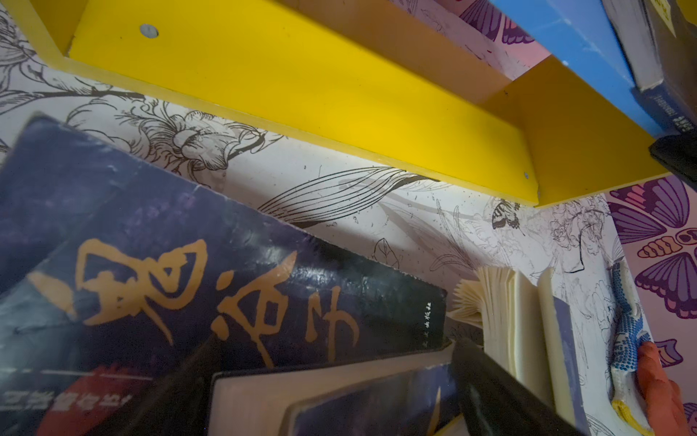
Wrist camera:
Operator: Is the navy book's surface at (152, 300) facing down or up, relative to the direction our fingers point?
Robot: Up.
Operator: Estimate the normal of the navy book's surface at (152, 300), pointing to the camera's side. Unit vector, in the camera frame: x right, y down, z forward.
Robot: (0.56, -0.01, -0.83)
